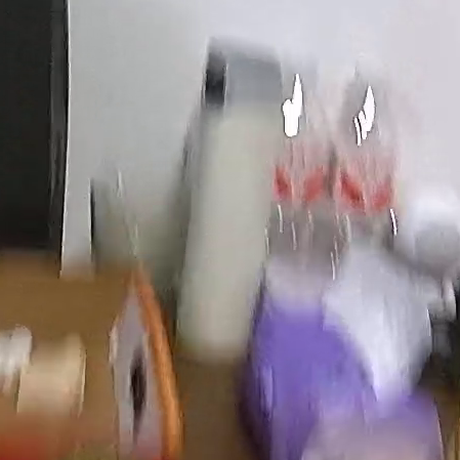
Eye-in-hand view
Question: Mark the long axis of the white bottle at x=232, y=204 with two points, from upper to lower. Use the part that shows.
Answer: x=248, y=45 and x=206, y=361

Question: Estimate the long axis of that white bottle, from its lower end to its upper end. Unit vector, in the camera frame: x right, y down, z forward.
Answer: [0.15, -0.94, -0.31]

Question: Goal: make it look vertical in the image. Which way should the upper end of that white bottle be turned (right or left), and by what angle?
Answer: Turn it left by 7 degrees

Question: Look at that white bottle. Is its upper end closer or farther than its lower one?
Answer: Closer

